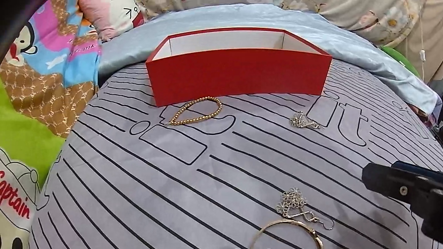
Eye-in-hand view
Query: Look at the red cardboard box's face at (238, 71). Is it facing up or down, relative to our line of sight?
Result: Down
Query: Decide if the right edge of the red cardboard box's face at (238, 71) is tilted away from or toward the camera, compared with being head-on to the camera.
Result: Away
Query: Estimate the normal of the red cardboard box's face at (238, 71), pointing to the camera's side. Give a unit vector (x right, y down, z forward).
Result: [0.11, 0.62, -0.77]
